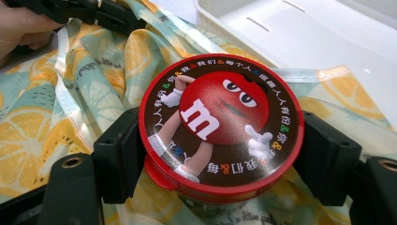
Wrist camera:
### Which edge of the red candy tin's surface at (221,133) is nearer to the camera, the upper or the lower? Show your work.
Normal (right, down, forward): (-0.02, -0.47, -0.88)
Result: Lower

